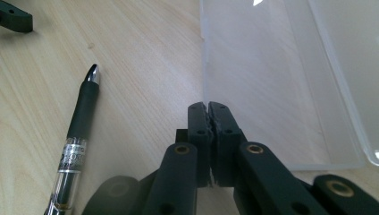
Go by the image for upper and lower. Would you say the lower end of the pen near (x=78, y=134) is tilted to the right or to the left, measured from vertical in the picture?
left
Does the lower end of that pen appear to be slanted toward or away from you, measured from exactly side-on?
toward
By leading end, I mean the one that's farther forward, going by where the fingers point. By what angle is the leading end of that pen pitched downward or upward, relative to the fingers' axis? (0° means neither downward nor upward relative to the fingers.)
up by 48 degrees
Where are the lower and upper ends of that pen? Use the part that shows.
(x=58, y=214) and (x=96, y=64)
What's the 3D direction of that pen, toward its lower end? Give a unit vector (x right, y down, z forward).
(-0.02, 0.91, -0.40)
